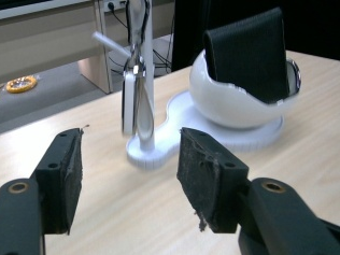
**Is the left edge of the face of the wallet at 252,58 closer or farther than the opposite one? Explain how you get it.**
Normal (right, down, forward): (0.31, 0.22, -0.92)
Result: Closer

